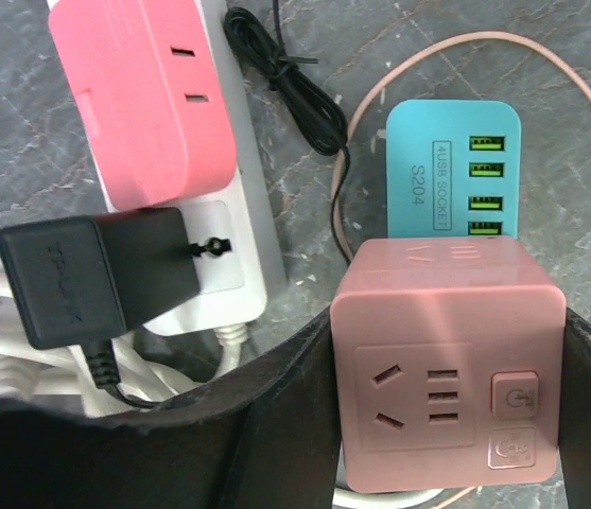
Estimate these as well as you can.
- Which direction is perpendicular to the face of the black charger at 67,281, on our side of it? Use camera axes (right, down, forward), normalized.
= x=-0.18, y=0.15, z=-0.97
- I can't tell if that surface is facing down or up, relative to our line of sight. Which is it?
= Down
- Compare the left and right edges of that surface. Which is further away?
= The left edge
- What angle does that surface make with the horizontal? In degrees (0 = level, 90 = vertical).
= 1 deg
